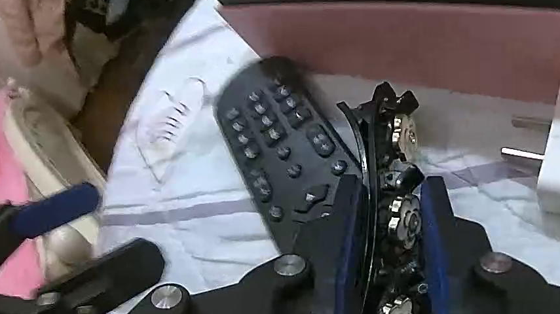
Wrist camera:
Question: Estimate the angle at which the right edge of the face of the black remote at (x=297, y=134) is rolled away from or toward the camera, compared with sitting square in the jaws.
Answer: Toward by 21°.

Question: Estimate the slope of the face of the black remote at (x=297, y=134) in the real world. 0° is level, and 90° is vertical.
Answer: 2°.

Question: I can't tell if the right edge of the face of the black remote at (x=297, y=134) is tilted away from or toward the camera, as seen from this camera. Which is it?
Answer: Toward.

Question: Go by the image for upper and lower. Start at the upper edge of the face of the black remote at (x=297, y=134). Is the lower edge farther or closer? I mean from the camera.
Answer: Closer.

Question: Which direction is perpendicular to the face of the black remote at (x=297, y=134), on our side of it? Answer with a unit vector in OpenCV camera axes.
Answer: [-0.56, -0.39, -0.73]

